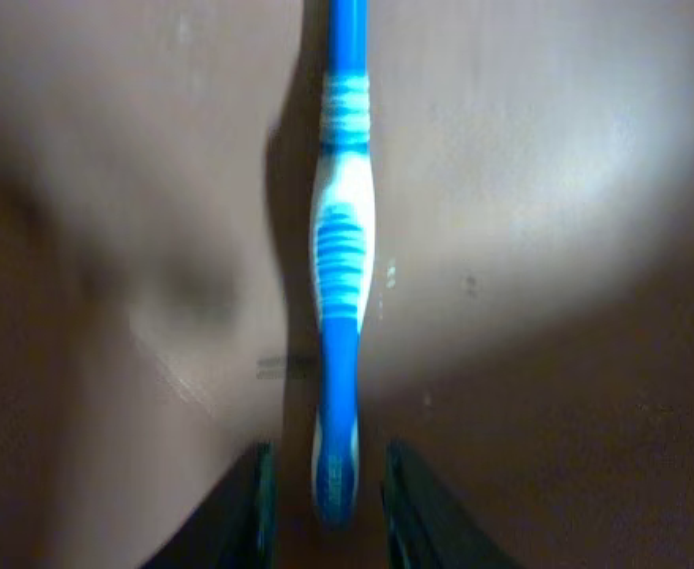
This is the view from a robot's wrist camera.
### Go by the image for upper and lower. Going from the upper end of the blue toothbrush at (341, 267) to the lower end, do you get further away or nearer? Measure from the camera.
further away

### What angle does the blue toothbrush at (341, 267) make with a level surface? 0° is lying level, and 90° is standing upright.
7 deg

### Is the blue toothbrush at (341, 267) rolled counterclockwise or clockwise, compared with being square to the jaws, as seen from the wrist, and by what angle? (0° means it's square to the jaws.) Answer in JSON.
{"direction": "none", "degrees": 0}

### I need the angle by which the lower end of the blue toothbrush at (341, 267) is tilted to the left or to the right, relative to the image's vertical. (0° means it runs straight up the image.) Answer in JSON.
{"direction": "left", "degrees": 1}

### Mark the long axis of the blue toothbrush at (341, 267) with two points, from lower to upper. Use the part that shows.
(335, 525) and (348, 0)

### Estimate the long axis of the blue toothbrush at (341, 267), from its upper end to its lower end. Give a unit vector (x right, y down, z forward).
[-0.03, 0.92, 0.39]

